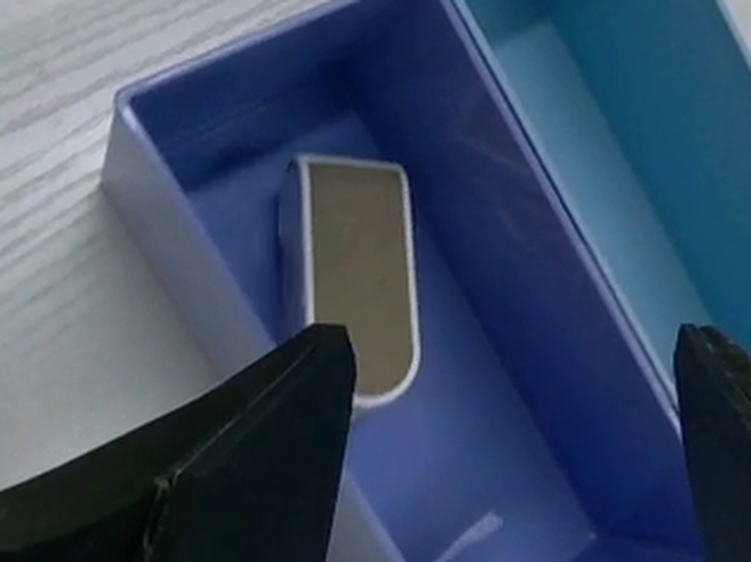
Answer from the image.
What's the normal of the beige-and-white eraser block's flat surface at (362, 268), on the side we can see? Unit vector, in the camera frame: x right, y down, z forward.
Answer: (0.33, -0.32, -0.89)
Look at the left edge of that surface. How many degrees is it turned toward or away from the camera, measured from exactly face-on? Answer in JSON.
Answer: {"direction": "toward", "degrees": 20}
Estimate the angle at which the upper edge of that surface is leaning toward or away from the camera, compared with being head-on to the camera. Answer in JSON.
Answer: {"direction": "away", "degrees": 20}
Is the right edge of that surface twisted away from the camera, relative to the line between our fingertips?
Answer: yep
